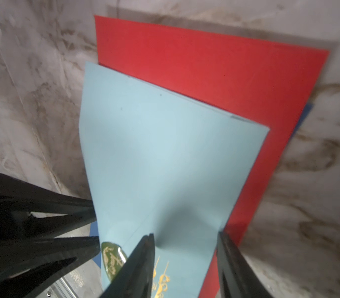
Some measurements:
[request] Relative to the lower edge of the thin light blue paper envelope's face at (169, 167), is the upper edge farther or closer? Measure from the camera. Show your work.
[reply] Normal (right, down, forward): x=-0.54, y=0.23, z=-0.81
Result: Closer
